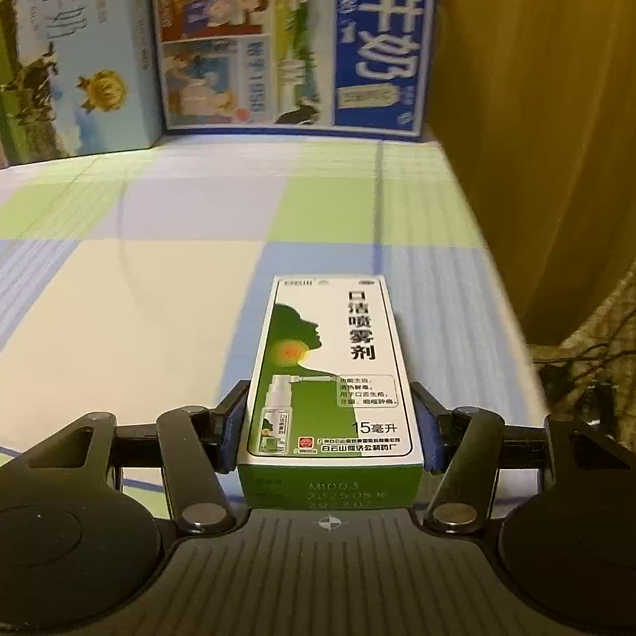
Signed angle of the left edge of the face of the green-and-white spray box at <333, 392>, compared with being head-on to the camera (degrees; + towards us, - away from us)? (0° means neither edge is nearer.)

0

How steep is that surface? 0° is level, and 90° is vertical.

11°

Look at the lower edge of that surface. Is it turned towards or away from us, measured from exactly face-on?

Towards us

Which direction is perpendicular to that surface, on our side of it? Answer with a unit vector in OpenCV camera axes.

[-0.02, -0.81, -0.59]

